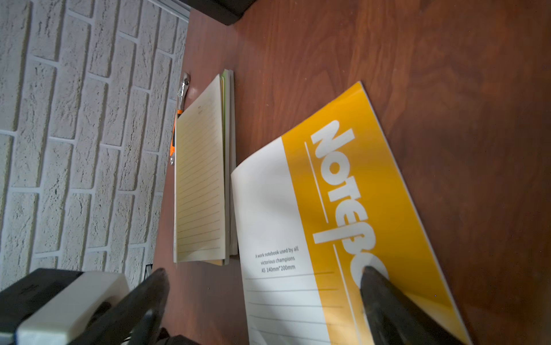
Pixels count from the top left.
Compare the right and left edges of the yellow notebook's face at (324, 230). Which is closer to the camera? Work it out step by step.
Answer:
Normal (right, down, forward): x=-0.73, y=-0.13, z=-0.67
Result: The right edge.
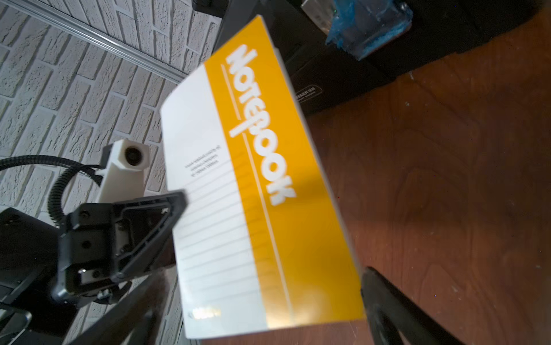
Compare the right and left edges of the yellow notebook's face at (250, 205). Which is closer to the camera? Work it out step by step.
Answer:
Normal (right, down, forward): x=-0.46, y=-0.11, z=-0.88
Result: The right edge.
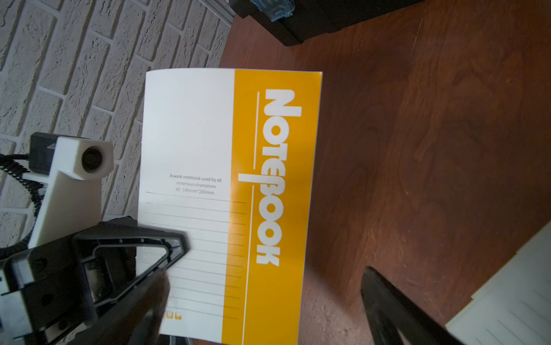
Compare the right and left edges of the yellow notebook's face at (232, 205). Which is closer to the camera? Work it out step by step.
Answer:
Normal (right, down, forward): x=-0.13, y=0.08, z=-0.99
Result: The right edge.
